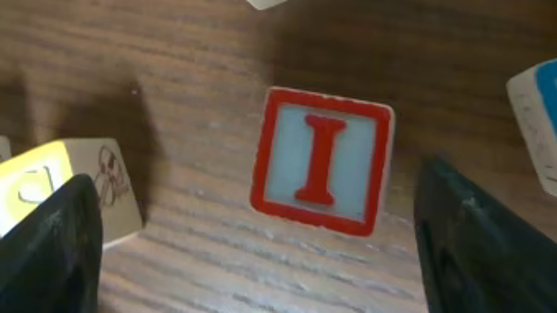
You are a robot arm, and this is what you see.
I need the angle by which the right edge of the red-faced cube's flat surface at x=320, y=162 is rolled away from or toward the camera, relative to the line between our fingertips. 15° toward the camera
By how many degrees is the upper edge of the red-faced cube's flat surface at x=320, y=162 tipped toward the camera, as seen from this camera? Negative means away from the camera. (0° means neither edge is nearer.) 3
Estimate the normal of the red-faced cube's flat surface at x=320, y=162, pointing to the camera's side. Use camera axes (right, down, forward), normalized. [-0.20, 0.04, -0.98]
